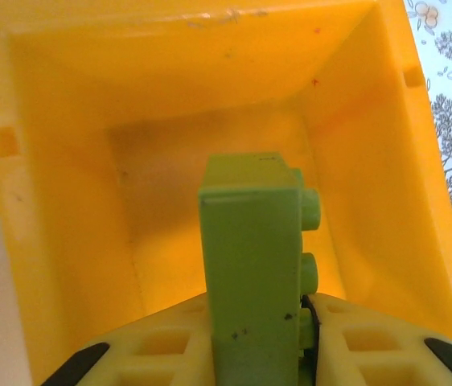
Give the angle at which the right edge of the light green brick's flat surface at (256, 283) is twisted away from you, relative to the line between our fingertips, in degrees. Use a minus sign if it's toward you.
7
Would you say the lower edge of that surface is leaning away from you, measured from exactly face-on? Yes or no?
Yes
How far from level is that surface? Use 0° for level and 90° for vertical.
22°
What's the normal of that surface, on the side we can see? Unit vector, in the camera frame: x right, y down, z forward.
x=0.02, y=0.29, z=-0.96
